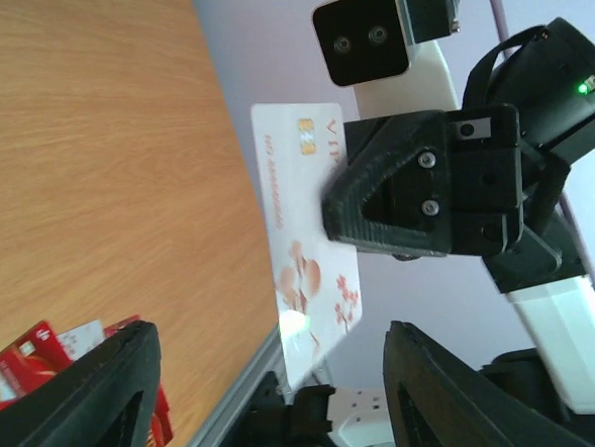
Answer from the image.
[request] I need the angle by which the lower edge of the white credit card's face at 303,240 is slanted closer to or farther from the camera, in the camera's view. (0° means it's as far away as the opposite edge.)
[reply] farther by 4 degrees
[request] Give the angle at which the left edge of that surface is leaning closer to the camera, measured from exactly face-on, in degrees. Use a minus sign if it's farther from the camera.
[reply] 56
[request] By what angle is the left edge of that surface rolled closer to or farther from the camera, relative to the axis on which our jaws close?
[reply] closer by 52 degrees
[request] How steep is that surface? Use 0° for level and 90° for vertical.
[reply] 18 degrees
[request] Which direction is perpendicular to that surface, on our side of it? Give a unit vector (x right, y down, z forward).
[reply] (0.82, 0.02, -0.57)
